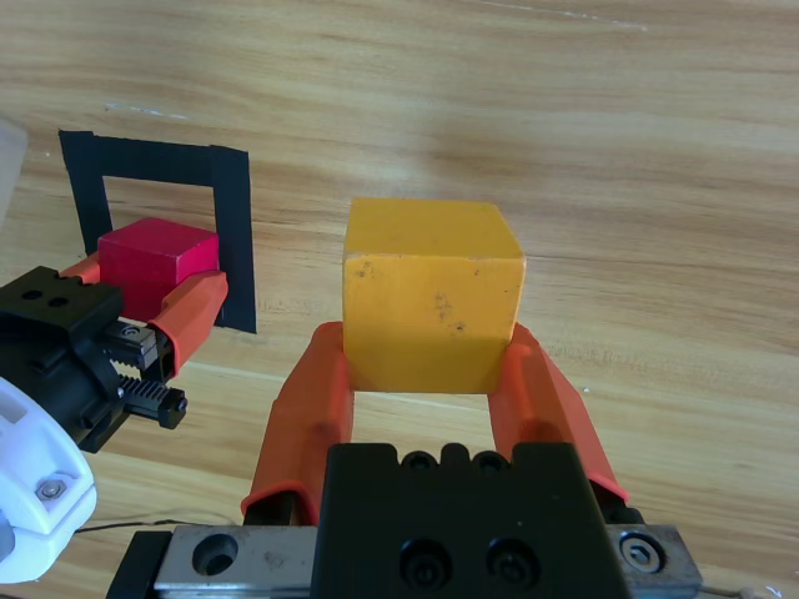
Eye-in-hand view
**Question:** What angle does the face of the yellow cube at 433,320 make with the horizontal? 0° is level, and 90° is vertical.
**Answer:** 11 deg

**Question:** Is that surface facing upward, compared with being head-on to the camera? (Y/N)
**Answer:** N

